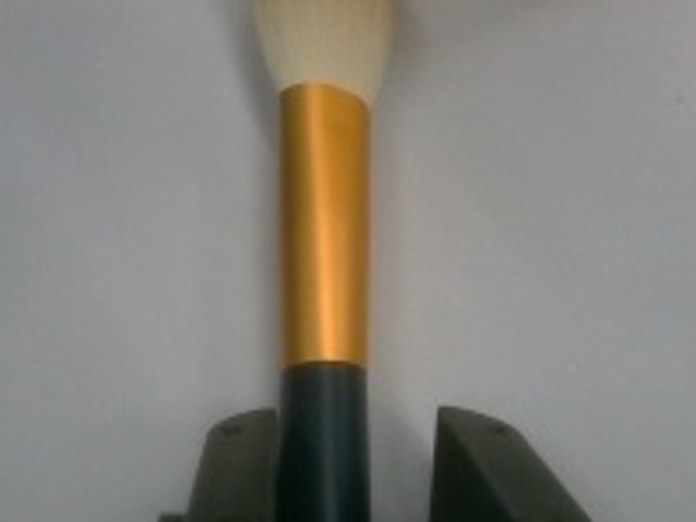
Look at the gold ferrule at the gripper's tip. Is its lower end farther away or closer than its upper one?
closer
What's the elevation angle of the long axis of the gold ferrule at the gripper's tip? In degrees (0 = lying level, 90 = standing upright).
4 degrees
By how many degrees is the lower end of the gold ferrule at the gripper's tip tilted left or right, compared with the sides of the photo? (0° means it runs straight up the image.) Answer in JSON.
{"direction": "none", "degrees": 0}
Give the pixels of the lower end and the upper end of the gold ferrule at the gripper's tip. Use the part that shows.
[324, 366] and [325, 85]
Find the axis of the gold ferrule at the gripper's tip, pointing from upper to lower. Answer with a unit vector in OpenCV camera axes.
x=0.01, y=0.91, z=-0.40
